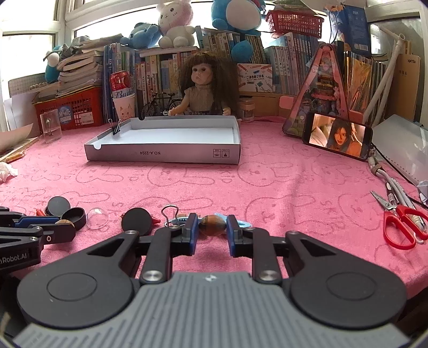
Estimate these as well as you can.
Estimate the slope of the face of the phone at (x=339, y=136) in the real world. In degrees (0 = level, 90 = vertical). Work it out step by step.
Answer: Normal (right, down, forward): [-0.59, 0.06, -0.80]
Up: [0.00, -0.88, -0.48]
Result: 70 degrees.
